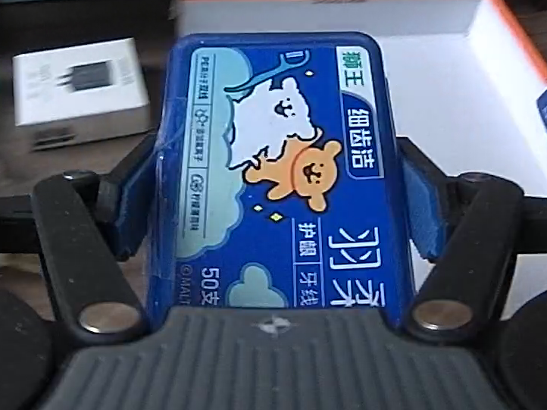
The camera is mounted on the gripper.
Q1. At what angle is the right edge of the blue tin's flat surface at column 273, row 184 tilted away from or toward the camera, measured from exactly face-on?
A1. 0 degrees.

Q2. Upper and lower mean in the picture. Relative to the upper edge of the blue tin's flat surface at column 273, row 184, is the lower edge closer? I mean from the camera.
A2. Yes.

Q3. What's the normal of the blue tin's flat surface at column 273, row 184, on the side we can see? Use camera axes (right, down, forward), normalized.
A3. [0.00, -0.37, -0.93]

